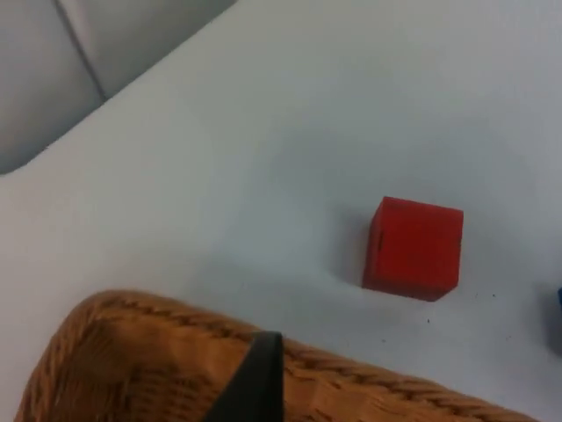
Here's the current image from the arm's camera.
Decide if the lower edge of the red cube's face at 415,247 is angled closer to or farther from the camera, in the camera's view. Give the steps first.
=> Normal (right, down, forward): [-0.02, -0.36, -0.93]
Result: closer
